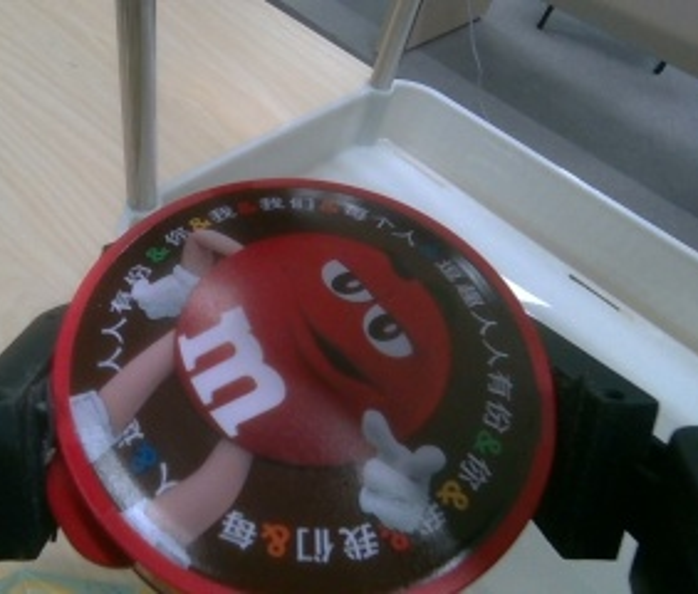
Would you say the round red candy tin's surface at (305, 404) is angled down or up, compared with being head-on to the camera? up
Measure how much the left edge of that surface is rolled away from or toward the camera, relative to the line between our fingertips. toward the camera by 2°
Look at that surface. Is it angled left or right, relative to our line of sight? right
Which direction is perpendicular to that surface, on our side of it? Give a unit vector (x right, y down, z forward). (0.23, -0.54, -0.81)
